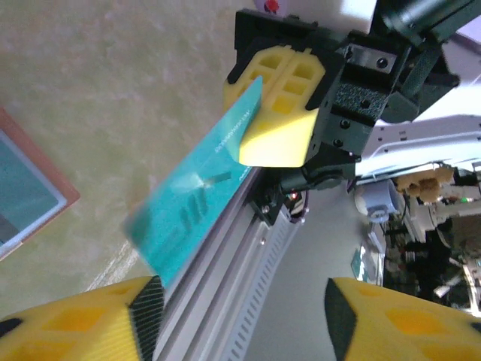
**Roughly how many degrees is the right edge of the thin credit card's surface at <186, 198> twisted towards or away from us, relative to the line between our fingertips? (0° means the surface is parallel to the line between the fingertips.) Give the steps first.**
Normal (right, down, forward): [0.88, 0.32, -0.35]
Line between the fingertips: [1.00, 0.01, -0.02]
Result: Away by 63 deg.

